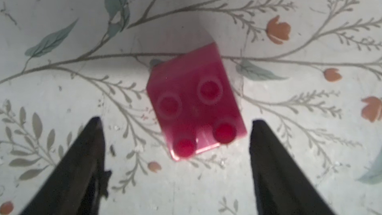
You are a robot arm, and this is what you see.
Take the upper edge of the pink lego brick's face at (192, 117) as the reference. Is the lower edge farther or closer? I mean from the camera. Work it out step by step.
Normal (right, down, forward): [0.03, 0.43, -0.90]
Result: Farther
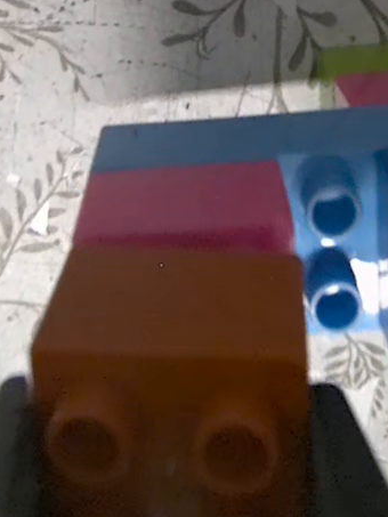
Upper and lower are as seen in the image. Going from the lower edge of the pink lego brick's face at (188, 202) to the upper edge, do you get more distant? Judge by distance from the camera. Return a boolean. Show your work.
Normal (right, down, forward): [-0.07, -0.83, -0.56]
Result: True
